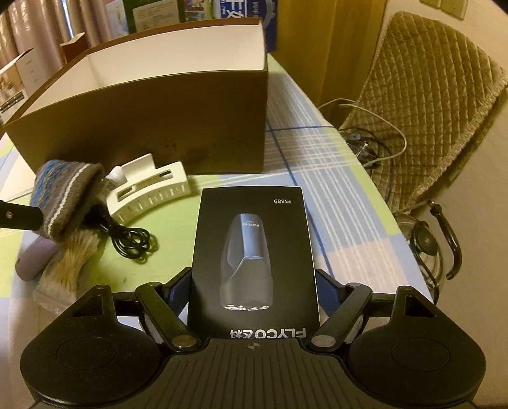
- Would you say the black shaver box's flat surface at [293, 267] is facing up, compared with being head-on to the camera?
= Yes.
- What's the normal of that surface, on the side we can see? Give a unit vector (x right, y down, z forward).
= [-0.01, -0.59, -0.81]
